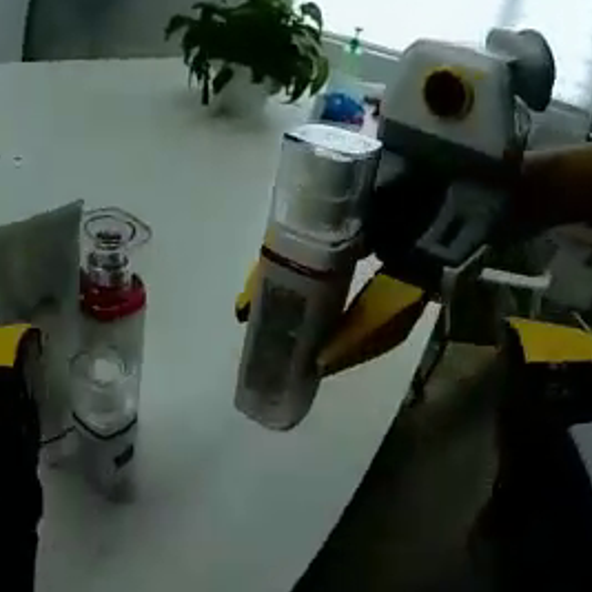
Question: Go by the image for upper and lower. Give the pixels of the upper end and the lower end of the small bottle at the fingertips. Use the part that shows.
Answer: (334, 126) and (264, 426)

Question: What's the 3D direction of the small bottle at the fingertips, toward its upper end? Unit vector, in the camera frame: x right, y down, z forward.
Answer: [0.19, -0.85, -0.49]

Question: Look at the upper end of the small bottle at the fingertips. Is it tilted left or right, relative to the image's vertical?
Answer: Right

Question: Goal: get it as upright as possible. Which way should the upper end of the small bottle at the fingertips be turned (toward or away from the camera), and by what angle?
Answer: Turn it 5° toward the camera

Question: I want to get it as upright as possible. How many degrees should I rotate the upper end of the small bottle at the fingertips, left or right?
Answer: Turn it 4° right

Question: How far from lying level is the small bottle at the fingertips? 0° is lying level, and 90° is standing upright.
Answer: 84°

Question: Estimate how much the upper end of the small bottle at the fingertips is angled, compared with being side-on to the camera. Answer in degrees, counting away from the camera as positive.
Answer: -30

